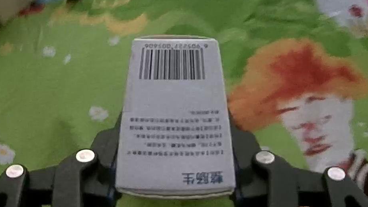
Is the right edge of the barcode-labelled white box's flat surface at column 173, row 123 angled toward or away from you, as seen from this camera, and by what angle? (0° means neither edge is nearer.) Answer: 0 deg
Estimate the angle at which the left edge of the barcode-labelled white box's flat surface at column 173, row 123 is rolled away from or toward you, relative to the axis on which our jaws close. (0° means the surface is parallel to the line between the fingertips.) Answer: 0 deg
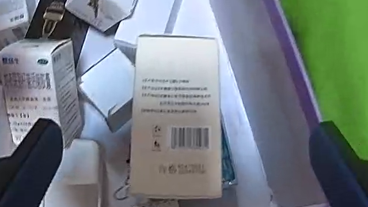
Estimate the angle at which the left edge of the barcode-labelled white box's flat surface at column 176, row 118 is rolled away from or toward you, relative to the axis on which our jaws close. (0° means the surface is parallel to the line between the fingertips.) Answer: 1 deg toward
